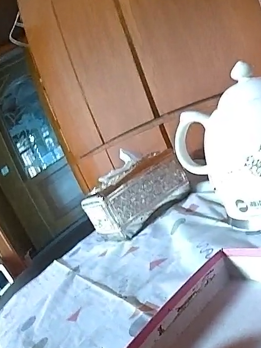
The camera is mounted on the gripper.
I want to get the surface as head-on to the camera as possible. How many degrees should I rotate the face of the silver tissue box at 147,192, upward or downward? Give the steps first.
Normal (right, down, forward): x=0.43, y=-0.10, z=-0.90
Result: Turn it 3 degrees down
